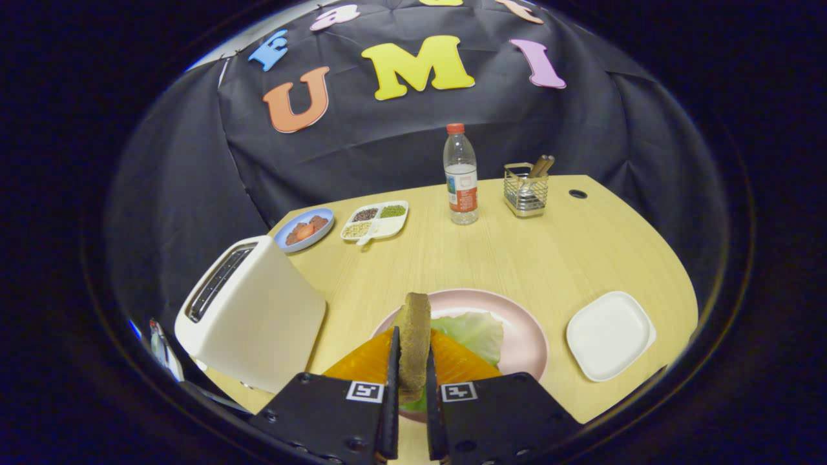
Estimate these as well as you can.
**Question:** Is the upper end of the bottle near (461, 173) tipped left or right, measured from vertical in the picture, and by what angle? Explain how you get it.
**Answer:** Ends: upper (456, 123); lower (463, 224)
Result: Left by 4°

